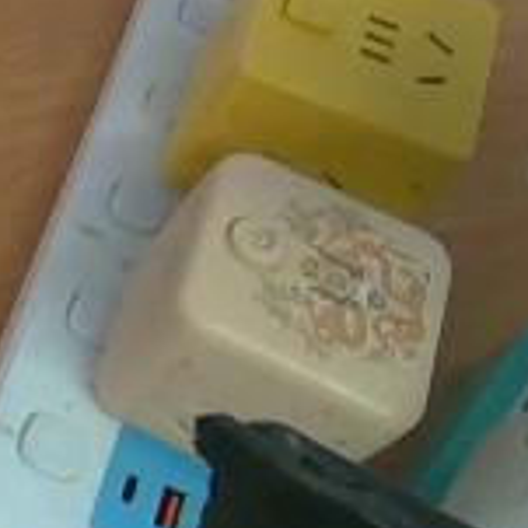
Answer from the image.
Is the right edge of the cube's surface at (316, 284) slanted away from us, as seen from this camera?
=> yes
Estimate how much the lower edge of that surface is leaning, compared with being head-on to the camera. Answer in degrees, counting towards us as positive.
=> 31
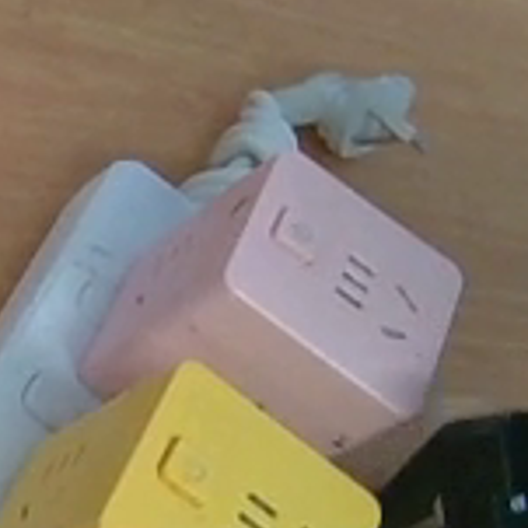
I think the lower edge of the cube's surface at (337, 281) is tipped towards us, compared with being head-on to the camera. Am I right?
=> yes
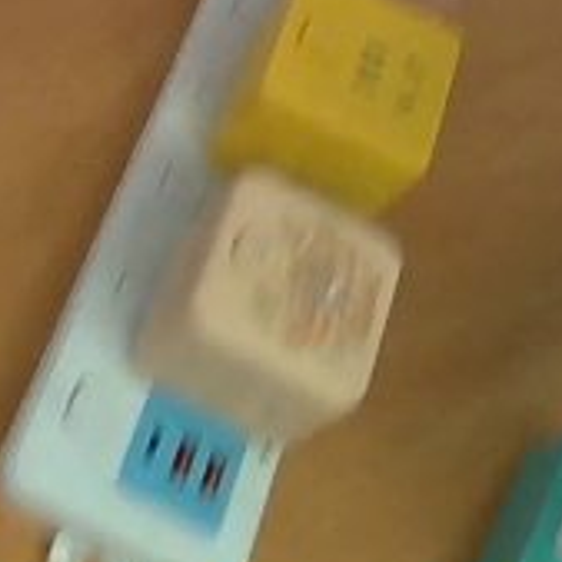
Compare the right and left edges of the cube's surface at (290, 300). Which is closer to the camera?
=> the left edge
